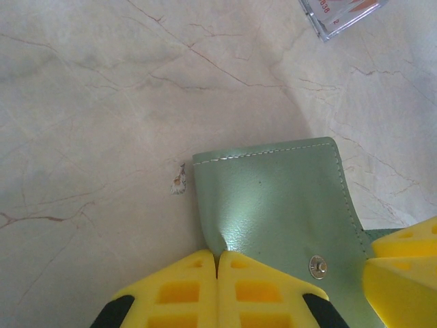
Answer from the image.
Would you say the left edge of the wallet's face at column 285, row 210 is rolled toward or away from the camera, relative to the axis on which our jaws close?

Toward the camera.

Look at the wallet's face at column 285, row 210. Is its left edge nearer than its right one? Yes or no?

Yes.

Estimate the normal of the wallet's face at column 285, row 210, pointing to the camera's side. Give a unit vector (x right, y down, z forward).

x=0.43, y=-0.13, z=-0.89

